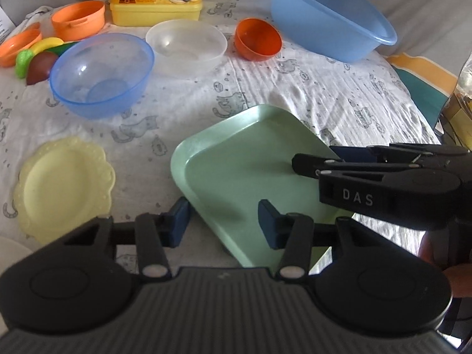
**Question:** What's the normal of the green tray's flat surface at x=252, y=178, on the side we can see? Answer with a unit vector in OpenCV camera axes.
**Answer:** [0.09, -0.44, -0.90]

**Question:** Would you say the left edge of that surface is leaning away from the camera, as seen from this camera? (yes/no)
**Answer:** No

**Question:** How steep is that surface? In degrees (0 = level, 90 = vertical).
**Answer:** 8 degrees

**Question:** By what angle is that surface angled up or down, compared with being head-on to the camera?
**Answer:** 26 degrees up

